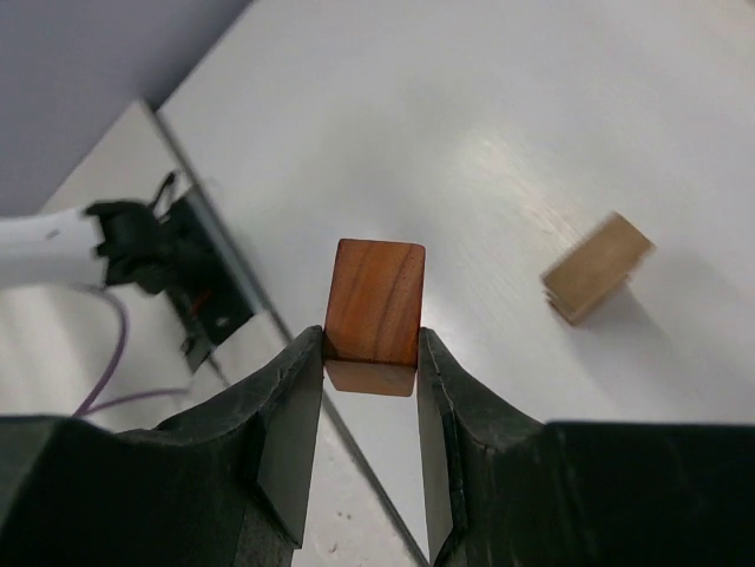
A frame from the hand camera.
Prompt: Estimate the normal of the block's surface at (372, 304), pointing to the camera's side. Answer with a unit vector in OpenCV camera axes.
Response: [-0.06, -0.39, -0.92]

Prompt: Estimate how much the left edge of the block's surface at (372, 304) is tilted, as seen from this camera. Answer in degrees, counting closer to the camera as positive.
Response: -5

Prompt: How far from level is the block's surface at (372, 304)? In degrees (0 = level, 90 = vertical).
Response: 25 degrees.

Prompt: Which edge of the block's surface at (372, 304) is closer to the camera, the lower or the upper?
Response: Lower.

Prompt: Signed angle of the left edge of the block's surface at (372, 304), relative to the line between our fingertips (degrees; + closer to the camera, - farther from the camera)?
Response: -2

